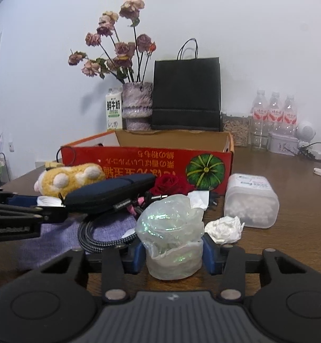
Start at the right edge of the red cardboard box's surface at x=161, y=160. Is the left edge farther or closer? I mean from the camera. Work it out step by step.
Normal (right, down, forward): [-0.30, 0.35, -0.89]
Result: Farther
